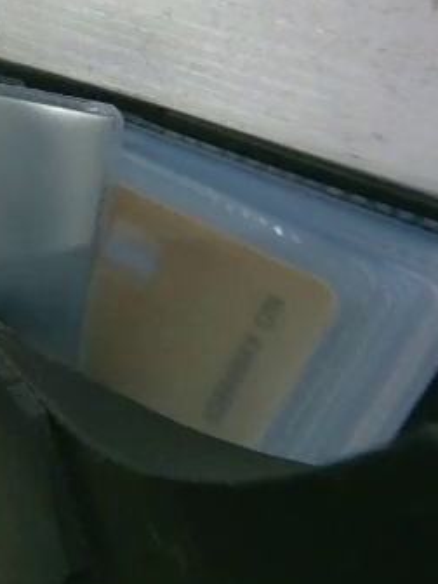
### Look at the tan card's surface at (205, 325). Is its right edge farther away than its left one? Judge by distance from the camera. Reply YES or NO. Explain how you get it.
Normal (right, down, forward): [-0.33, 0.32, -0.89]
Result: NO

